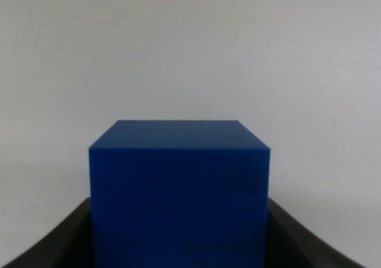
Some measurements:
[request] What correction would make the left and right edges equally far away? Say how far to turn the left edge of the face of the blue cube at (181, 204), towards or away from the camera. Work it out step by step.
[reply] Normal (right, down, forward): (0.10, 0.07, -0.99)
Result: Turn it away from the camera by 5 degrees.
